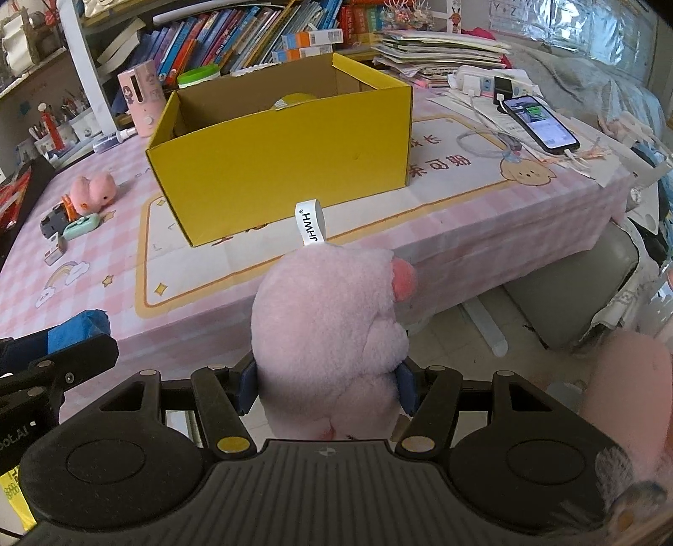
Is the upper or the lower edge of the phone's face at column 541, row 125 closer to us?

the lower edge

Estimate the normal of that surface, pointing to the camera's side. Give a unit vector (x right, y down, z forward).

[-0.33, -0.46, -0.82]

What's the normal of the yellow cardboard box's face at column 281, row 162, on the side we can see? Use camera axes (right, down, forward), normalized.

[0.33, 0.73, -0.60]

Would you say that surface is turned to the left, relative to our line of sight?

no

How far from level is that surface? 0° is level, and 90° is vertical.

89°

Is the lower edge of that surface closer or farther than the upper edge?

farther

